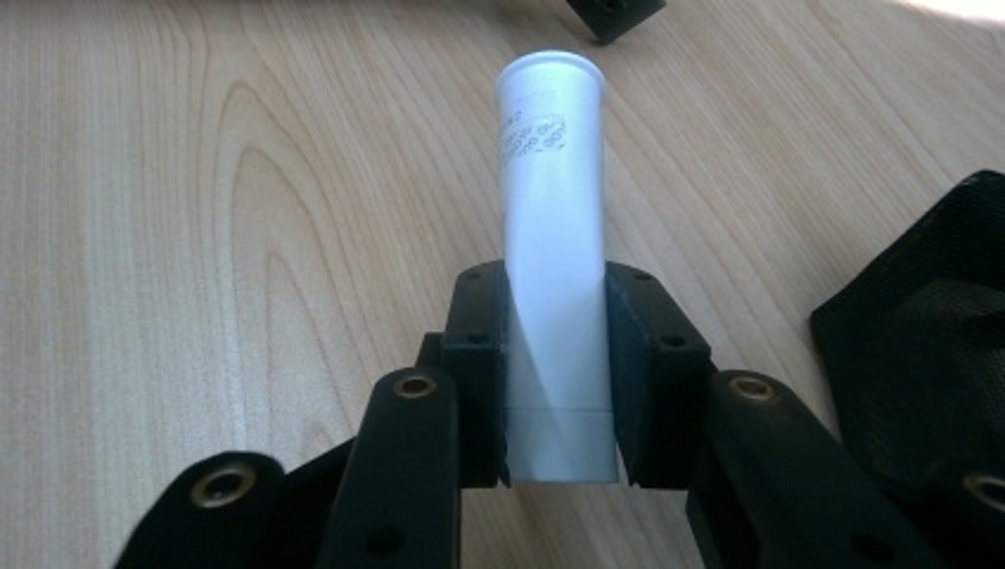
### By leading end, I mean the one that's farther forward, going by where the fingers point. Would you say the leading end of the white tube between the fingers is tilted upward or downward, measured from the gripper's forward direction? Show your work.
Ends: upper (548, 50); lower (564, 481)
Axis, lower to upper (right, down, forward): [0.00, -0.94, 0.33]
Fingers: [-0.01, -0.31, 0.95]
Result: upward

